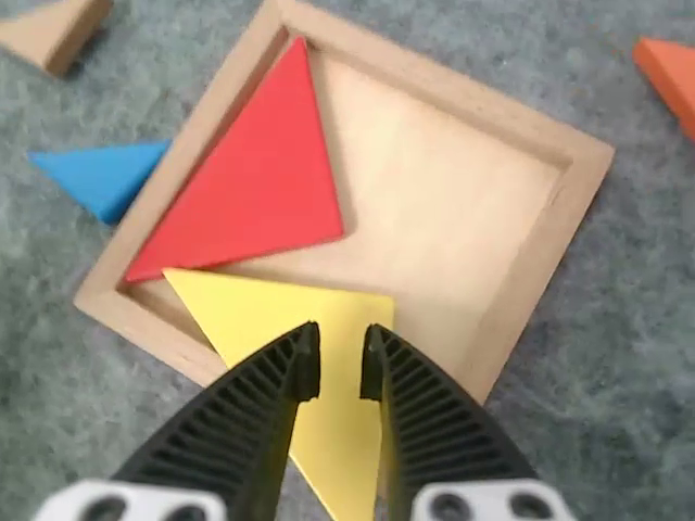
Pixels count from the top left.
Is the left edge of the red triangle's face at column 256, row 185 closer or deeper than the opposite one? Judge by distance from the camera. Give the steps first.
Normal (right, down, forward): (-0.08, -0.18, -0.98)
Result: Deeper.
